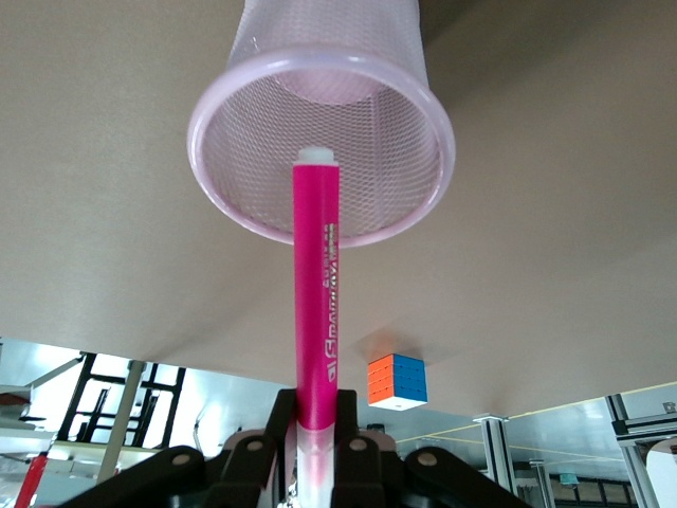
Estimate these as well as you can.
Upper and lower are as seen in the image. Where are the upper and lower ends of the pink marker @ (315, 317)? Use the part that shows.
(315, 147) and (316, 507)
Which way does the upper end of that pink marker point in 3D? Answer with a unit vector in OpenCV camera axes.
(0.01, -0.96, -0.27)
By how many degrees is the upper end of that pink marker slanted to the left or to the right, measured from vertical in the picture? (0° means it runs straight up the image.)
0 degrees.
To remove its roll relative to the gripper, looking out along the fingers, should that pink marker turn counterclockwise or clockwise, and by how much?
Turn it counterclockwise by 2 degrees.
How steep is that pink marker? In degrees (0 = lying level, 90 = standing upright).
42 degrees.
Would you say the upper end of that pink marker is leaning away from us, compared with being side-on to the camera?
No.
